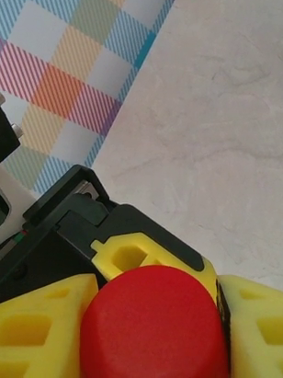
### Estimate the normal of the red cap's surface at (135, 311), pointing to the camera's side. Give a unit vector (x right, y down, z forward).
(-0.14, -0.74, -0.66)

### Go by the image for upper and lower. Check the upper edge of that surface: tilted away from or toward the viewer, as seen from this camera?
Away from the viewer.

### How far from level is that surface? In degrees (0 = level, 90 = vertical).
45°.

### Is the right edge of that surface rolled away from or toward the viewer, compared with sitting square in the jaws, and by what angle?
6° toward the viewer.

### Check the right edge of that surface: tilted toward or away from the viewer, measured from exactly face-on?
Toward the viewer.

